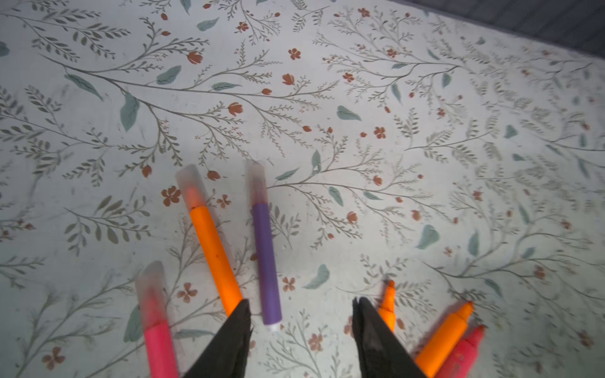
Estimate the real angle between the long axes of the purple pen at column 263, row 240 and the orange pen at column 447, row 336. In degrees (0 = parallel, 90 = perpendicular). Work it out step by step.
Ends: upper column 255, row 161; lower column 273, row 331
Axis, lower to upper (right, down, forward): [-0.17, -0.93, 0.33]
Other ends: upper column 471, row 301; lower column 422, row 372
Other axis, lower to upper: [0.79, -0.50, 0.36]
Result: 64 degrees.
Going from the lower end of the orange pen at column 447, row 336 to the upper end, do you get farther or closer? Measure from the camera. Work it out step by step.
Ends: upper column 471, row 301; lower column 422, row 372
Axis, lower to upper (right, down, forward): [0.79, -0.50, 0.36]
Result: Farther.
